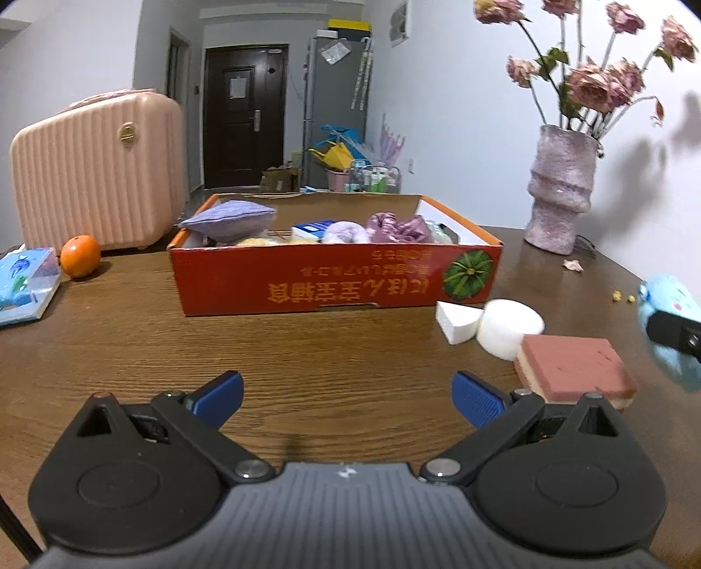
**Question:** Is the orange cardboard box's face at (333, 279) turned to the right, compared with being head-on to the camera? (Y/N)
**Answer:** Y

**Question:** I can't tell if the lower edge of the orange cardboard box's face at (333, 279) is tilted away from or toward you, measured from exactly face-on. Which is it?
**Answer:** Away from me.

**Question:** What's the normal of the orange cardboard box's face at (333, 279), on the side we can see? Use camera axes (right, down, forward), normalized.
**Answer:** (0.19, 0.51, -0.84)

